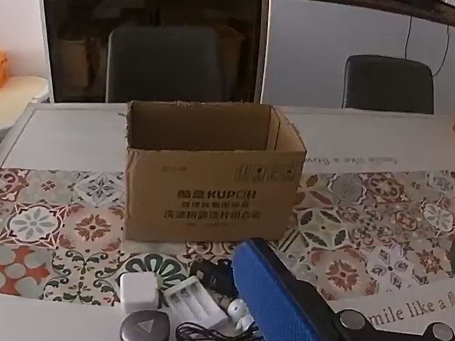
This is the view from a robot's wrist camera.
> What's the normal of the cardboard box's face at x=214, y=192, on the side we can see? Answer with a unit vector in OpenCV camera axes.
x=0.16, y=0.57, z=-0.81
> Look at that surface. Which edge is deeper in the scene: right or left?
the right edge
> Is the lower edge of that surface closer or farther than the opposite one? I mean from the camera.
farther
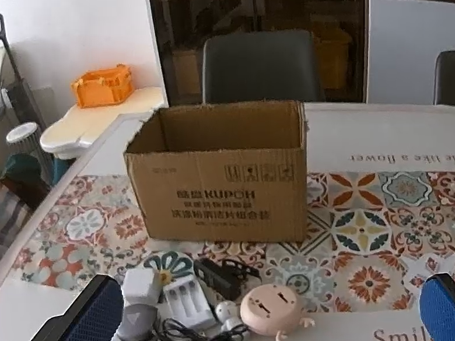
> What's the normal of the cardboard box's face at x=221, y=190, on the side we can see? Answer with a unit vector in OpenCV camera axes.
x=-0.18, y=0.57, z=-0.80
